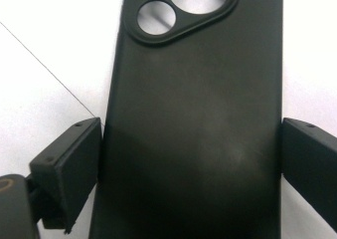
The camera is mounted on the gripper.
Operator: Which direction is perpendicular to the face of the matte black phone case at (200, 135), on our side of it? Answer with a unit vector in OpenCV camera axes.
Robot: x=-0.02, y=-0.15, z=-0.99
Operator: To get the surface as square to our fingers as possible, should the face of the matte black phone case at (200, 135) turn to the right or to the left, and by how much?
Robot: Turn it 1° right
